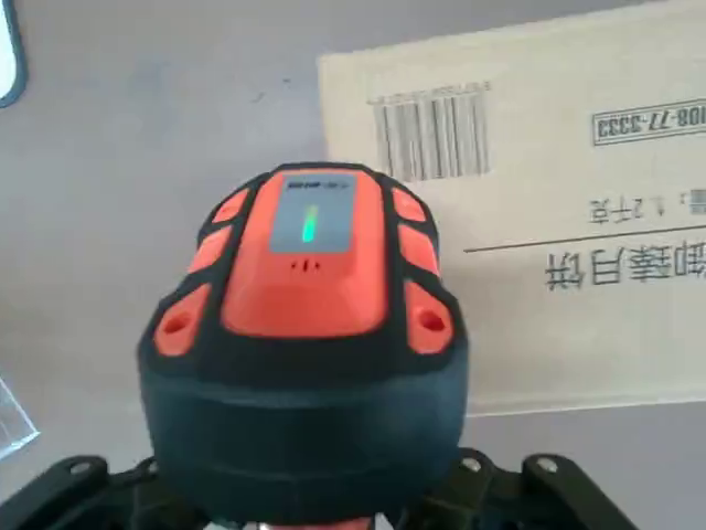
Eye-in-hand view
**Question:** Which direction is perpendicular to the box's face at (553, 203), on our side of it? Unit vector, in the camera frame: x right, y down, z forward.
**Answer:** x=-0.12, y=0.16, z=-0.98

